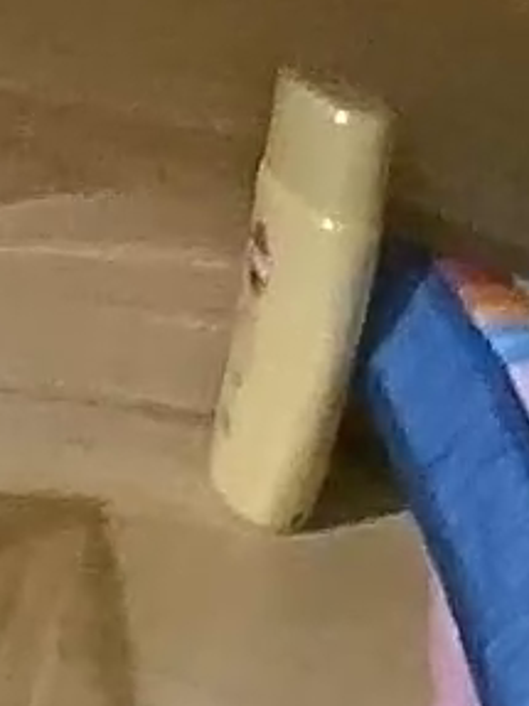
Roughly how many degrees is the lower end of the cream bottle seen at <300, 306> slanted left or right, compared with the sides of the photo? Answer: 11° left
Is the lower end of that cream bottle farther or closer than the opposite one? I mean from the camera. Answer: Farther
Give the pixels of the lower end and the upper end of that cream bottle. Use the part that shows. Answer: <250, 527> and <337, 84>
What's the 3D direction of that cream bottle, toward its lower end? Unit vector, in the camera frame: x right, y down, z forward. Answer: (-0.23, 0.88, 0.41)
